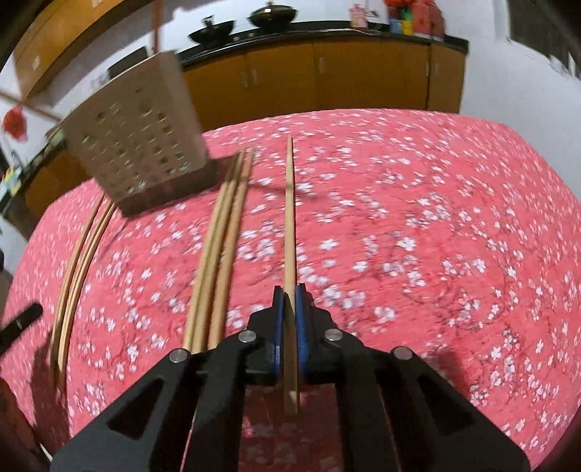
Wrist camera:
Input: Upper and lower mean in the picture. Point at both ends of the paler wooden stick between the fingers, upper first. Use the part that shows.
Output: (289, 134) and (291, 414)
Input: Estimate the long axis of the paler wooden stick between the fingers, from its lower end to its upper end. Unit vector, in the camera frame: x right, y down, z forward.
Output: [0.00, -0.76, 0.65]
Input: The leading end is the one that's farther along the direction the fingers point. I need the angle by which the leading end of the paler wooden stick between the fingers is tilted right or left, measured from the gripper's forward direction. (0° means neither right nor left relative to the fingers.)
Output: 0 degrees.
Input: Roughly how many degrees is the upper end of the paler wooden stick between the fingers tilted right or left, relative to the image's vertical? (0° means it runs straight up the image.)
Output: 0 degrees.
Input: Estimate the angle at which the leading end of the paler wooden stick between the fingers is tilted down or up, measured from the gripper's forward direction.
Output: 34 degrees up.
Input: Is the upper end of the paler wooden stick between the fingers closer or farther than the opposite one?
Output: Farther.
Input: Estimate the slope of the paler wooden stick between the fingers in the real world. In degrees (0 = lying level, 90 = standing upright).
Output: 2 degrees.
